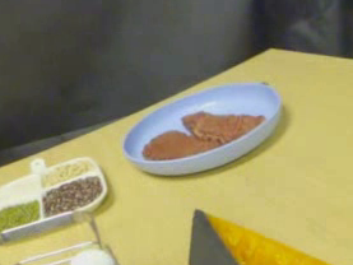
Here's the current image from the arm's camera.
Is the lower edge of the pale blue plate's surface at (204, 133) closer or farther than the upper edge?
Closer.

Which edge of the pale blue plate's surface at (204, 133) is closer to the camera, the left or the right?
The right edge.

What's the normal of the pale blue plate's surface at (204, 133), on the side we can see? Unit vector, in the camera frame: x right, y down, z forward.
(-0.38, -0.83, -0.40)

